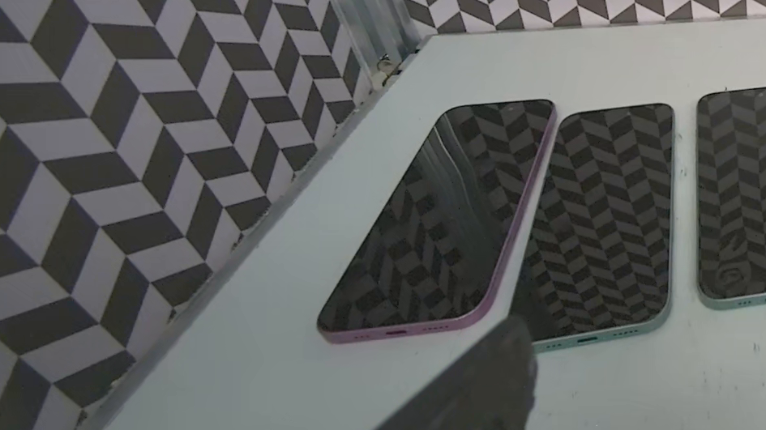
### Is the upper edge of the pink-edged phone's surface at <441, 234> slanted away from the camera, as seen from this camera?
Yes

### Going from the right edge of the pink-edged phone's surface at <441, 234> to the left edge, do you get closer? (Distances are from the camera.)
No

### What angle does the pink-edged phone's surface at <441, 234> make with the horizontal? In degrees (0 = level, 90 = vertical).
2 deg

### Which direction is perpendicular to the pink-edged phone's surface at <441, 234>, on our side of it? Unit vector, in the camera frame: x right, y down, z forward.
[-0.35, -0.69, -0.63]

